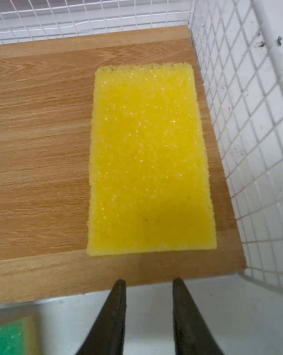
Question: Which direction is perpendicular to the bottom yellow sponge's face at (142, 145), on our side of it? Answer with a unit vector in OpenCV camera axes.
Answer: (-0.08, -0.30, -0.95)

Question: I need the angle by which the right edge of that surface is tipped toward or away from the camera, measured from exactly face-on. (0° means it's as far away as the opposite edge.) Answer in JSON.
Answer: {"direction": "toward", "degrees": 4}

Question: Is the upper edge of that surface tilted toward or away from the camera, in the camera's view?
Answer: Away.

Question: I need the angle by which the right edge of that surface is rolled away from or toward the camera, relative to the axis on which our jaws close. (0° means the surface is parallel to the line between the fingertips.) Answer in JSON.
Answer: {"direction": "toward", "degrees": 3}

